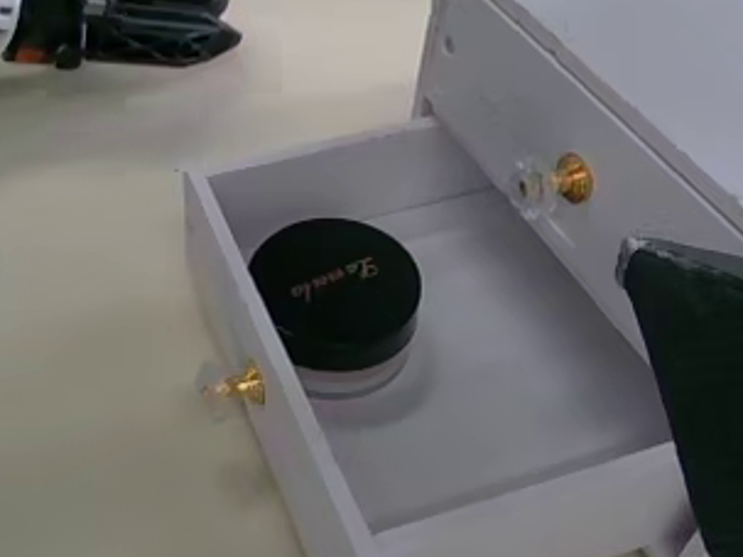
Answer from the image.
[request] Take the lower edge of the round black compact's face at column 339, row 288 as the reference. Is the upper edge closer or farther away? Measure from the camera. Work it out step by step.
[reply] Normal (right, down, forward): x=0.15, y=-0.62, z=-0.77
Result: Farther away
